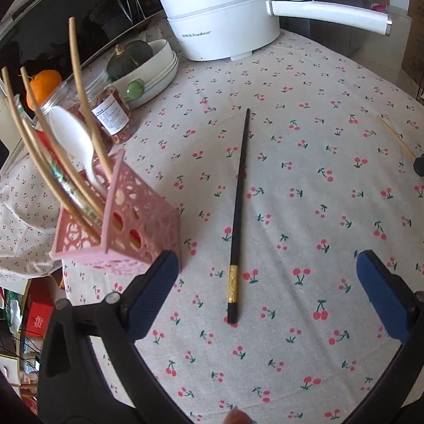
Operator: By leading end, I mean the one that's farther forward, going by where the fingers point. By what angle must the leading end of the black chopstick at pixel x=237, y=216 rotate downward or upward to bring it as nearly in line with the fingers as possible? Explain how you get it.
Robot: Ends: upper x=248, y=108; lower x=231, y=324
Axis, lower to upper (right, down, forward): (0.13, -0.91, 0.39)
Fingers: (0.23, -0.35, 0.91)
Result: Turn it down by 45 degrees.
